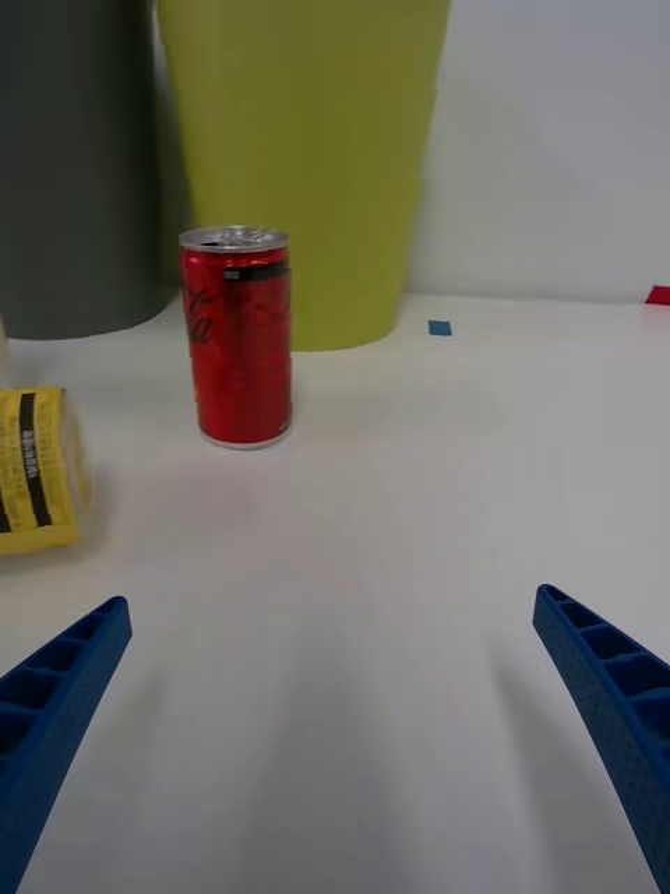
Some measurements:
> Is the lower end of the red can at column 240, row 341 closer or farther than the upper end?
Farther
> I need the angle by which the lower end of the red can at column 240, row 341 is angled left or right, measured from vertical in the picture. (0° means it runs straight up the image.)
3 deg right
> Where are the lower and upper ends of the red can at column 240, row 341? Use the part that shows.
column 245, row 448 and column 234, row 227
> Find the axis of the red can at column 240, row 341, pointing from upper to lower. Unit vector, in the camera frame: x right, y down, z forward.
x=-0.04, y=0.84, z=0.55
